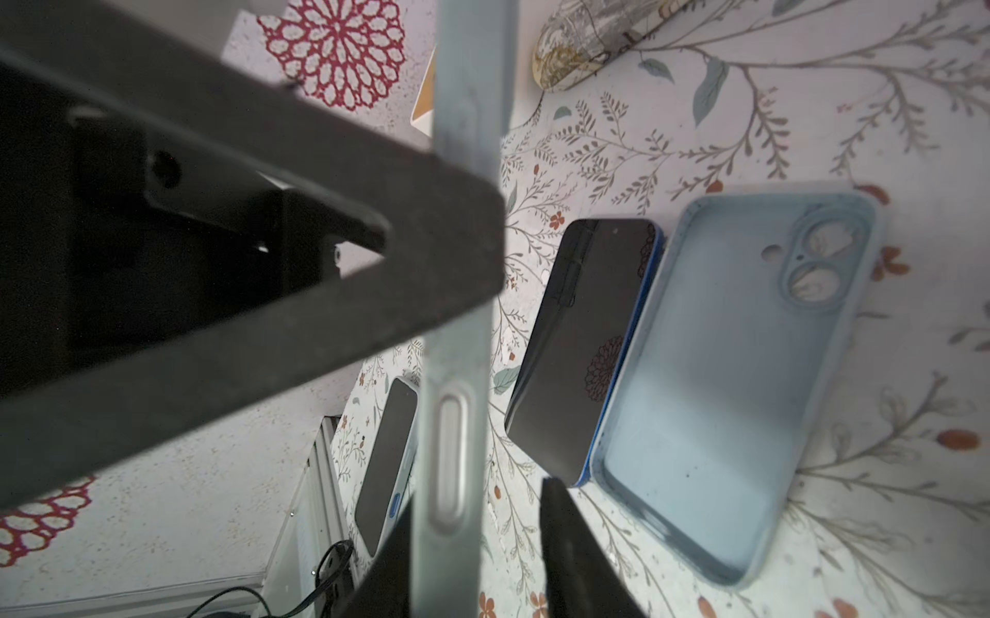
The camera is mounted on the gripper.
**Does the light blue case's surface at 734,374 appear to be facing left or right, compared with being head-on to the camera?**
left

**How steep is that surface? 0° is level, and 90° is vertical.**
1°

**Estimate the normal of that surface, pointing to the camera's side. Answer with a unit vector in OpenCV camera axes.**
[-0.76, -0.27, -0.60]

